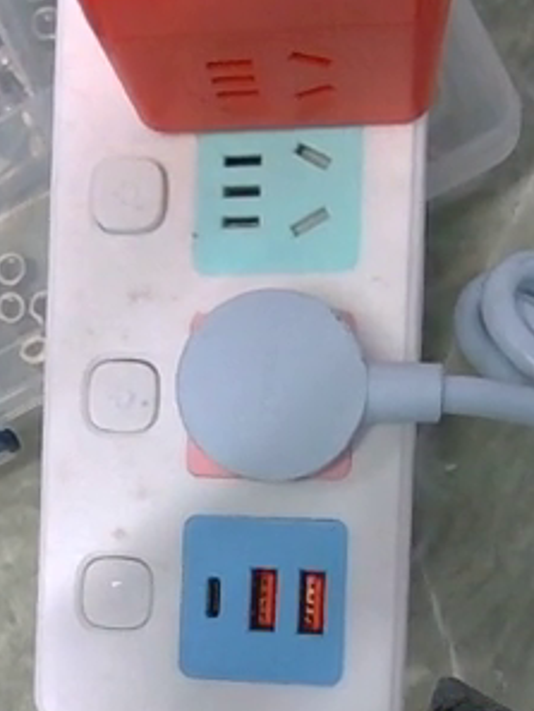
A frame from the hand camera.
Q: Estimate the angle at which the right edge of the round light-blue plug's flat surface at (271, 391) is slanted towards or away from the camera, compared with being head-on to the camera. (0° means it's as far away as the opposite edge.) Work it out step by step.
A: Normal (right, down, forward): [-0.06, -0.15, -0.99]
Result: Towards by 3 deg.
